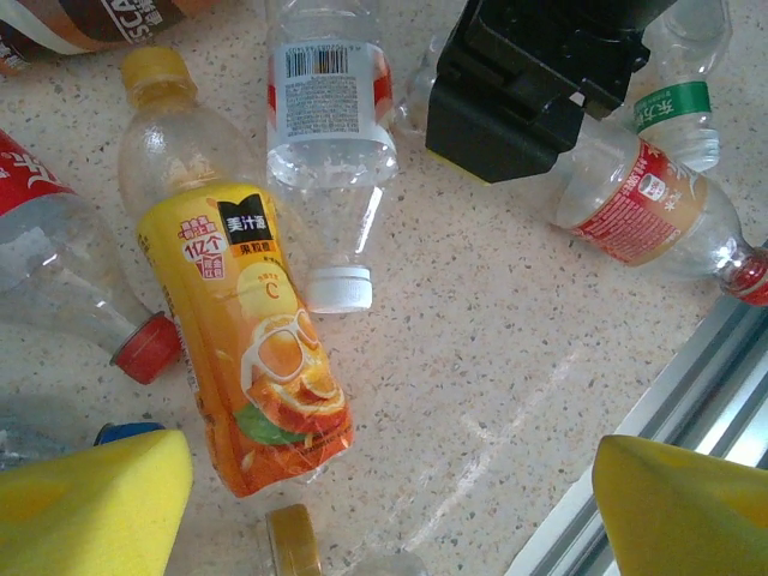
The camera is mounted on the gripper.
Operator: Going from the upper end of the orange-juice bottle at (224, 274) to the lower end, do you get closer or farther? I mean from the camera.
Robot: Closer
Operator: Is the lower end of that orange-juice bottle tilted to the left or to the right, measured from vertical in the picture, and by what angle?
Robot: 20° right
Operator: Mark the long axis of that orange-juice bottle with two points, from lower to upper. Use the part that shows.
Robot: (297, 476) and (144, 47)
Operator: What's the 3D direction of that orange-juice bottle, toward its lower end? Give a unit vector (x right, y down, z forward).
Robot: (0.37, 0.92, -0.13)
